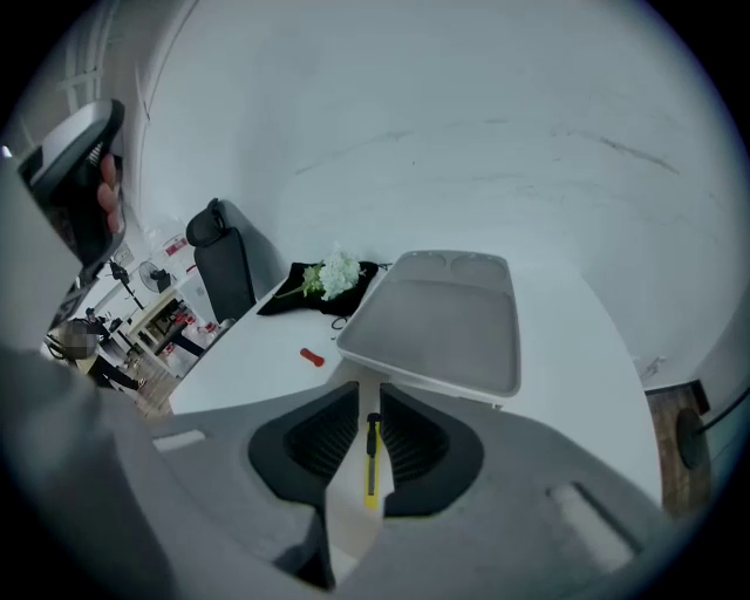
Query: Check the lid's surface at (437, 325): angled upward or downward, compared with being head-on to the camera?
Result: up
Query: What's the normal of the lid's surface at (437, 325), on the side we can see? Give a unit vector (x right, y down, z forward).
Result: [-0.21, -0.75, -0.63]
